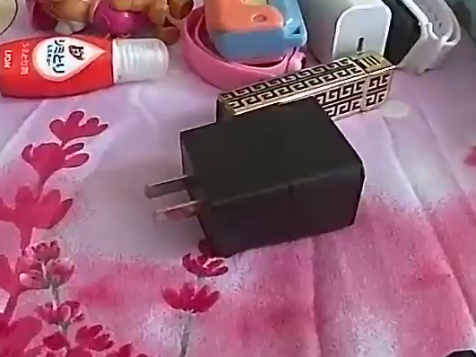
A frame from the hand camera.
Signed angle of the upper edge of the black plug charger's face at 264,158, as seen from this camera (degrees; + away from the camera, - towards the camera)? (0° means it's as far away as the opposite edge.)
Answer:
44
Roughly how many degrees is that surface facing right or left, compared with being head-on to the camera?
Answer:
1° left
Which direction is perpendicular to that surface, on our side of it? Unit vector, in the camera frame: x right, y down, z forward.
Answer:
(-0.04, -0.67, -0.74)
